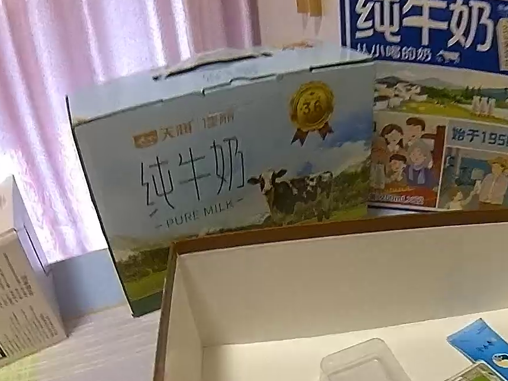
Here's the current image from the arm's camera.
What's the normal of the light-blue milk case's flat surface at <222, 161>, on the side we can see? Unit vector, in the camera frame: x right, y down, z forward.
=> [0.42, 0.41, -0.81]
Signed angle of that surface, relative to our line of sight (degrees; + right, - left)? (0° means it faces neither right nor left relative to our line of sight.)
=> 23
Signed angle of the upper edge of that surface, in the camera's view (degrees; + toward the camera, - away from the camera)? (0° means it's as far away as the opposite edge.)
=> 22
